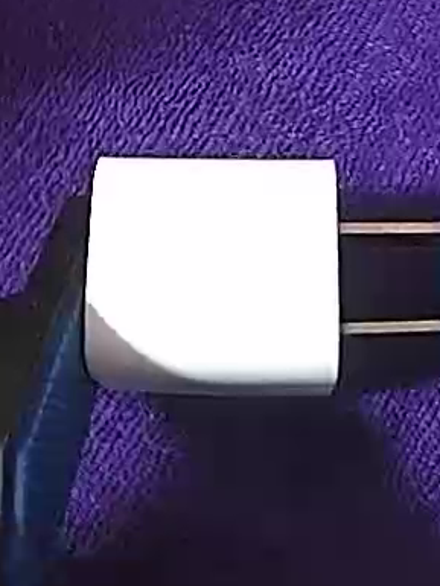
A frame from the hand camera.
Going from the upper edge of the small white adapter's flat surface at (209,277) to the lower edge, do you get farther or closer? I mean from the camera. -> closer
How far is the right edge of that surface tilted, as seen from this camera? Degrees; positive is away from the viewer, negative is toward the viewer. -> -5
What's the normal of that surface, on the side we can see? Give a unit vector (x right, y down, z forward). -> x=-0.08, y=-0.20, z=-0.98
